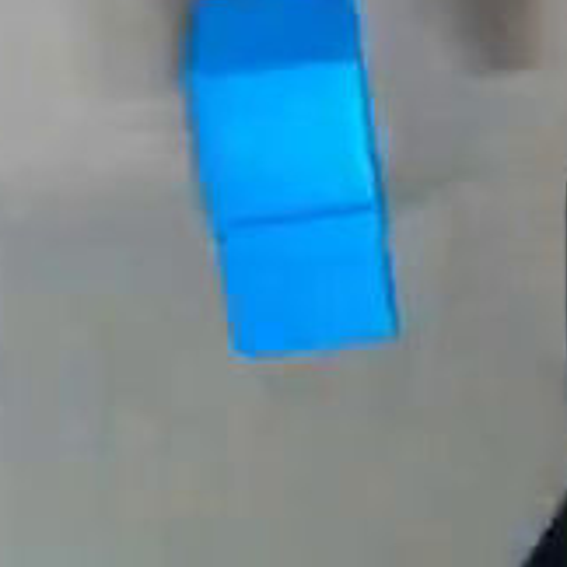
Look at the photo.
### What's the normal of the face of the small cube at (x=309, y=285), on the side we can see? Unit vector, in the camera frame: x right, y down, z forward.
[0.00, 0.60, -0.80]

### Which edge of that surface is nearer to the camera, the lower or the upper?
the upper edge

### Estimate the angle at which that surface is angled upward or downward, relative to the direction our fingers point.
downward by 8 deg

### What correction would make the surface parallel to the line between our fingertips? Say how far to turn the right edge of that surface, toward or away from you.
turn it toward me by 2 deg

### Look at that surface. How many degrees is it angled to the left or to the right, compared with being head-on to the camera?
to the right by 1 deg

